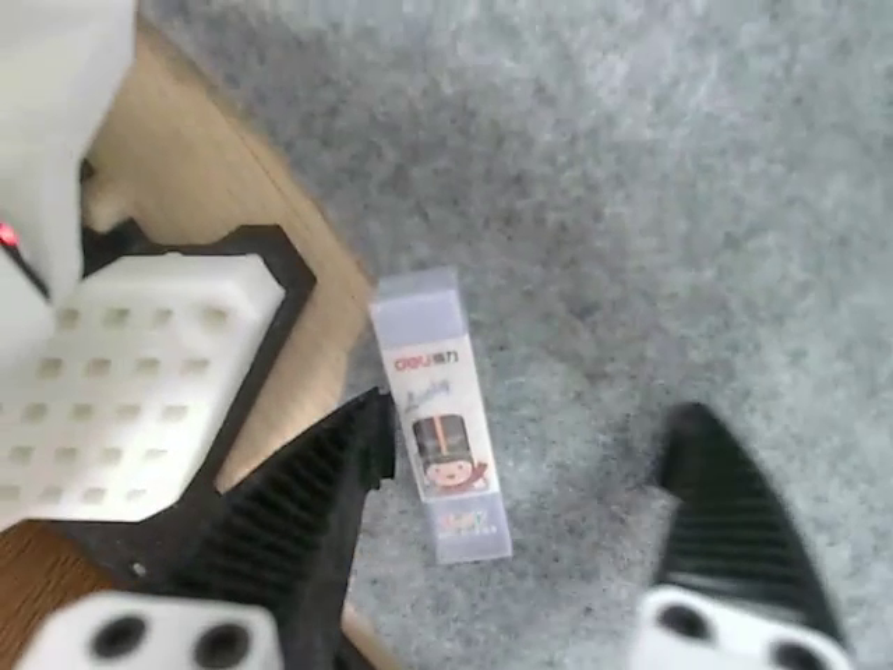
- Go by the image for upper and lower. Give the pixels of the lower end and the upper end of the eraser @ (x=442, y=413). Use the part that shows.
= (x=481, y=563) and (x=405, y=273)
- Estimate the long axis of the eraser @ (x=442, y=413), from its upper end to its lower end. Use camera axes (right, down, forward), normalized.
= x=0.21, y=0.87, z=0.44
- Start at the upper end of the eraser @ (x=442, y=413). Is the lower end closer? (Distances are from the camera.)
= No
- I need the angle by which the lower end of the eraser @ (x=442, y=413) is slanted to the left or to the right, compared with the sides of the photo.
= Right by 15 deg
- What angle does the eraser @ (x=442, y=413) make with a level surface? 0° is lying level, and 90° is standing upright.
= 3 deg
